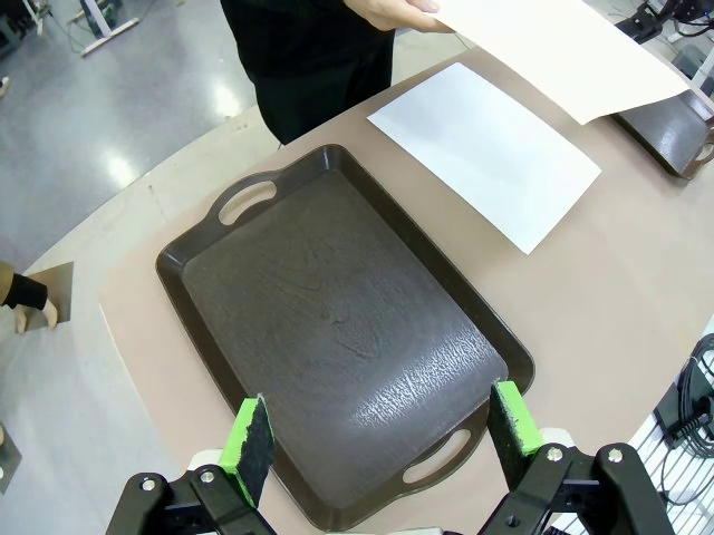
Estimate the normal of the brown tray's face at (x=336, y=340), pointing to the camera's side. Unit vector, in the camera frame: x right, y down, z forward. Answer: x=-0.04, y=-0.38, z=-0.93
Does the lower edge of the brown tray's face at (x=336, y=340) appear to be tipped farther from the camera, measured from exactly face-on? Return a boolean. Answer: false
